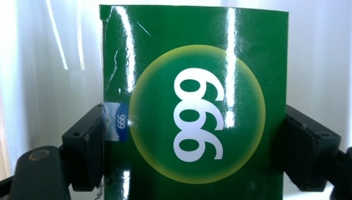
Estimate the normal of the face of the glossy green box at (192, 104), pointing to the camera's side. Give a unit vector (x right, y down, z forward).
x=0.04, y=0.07, z=-1.00
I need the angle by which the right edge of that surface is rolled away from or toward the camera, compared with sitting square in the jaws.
Away by 2 degrees.
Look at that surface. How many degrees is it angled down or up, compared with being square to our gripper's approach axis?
Up by 14 degrees.
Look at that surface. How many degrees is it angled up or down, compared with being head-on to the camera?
Down by 6 degrees.
